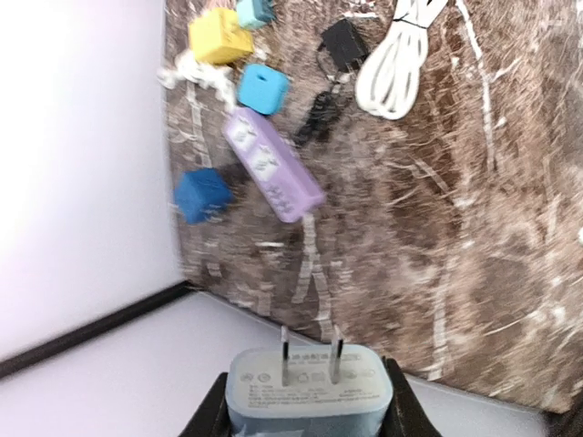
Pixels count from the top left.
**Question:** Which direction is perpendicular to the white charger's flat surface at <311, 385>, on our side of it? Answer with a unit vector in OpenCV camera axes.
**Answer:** (0.02, -0.89, -0.46)

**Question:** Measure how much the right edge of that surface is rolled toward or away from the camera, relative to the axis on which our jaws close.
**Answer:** Away by 2°

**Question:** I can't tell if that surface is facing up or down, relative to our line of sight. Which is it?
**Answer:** Up

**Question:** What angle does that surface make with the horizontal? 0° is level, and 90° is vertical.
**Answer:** 82°

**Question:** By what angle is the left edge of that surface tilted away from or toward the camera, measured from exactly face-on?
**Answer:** Toward by 4°

